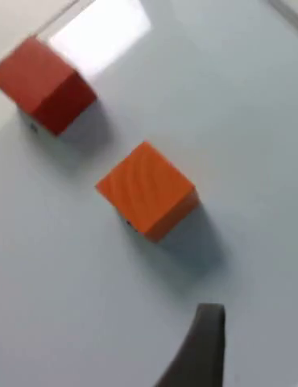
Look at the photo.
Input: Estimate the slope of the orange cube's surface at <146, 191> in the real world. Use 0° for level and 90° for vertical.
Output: 1 degree
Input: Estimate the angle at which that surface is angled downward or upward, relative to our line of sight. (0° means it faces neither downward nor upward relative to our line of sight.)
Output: upward by 17 degrees
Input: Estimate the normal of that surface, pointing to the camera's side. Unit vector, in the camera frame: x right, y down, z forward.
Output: [-0.14, -0.29, -0.95]
